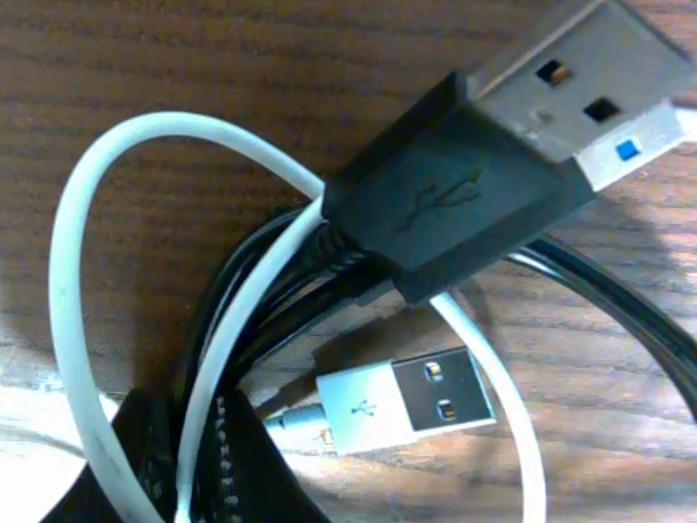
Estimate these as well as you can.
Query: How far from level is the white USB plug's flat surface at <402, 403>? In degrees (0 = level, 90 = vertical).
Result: 7 deg
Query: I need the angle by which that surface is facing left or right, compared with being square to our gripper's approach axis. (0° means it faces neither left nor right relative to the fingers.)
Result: left by 2 deg
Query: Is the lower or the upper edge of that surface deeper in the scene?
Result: lower
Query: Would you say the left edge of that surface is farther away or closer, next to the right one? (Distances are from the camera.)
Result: closer
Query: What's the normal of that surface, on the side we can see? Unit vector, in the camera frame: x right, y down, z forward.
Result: x=0.25, y=0.30, z=-0.92
